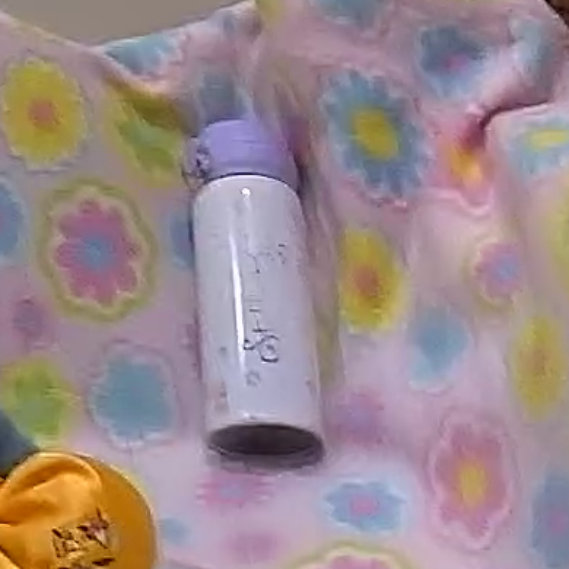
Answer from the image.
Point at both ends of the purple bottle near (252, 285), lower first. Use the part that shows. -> (261, 463) and (236, 109)
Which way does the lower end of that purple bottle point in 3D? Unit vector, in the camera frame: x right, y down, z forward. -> x=0.04, y=0.89, z=-0.46
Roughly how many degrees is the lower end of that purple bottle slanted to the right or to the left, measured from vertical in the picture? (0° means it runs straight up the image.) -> 4 degrees to the right
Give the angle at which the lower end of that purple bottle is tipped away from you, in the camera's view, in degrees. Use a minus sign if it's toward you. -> -28
